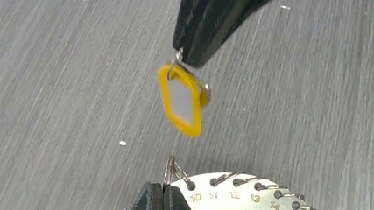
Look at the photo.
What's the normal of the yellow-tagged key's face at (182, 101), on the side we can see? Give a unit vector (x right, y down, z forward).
(-0.60, 0.66, -0.45)
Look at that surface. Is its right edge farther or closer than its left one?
closer
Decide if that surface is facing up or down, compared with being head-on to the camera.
down
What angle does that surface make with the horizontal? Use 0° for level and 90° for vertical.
85 degrees
